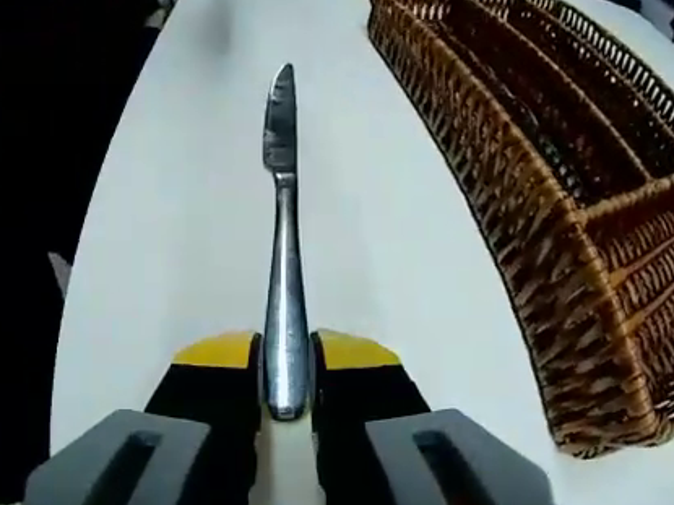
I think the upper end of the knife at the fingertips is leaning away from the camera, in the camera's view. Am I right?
Yes
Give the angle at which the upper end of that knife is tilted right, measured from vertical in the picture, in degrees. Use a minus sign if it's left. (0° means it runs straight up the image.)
-1
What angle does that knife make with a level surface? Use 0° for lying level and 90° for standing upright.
1 deg
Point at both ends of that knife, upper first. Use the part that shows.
(x=279, y=64) and (x=288, y=419)
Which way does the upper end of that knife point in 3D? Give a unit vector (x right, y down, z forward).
x=-0.11, y=-0.86, z=0.50
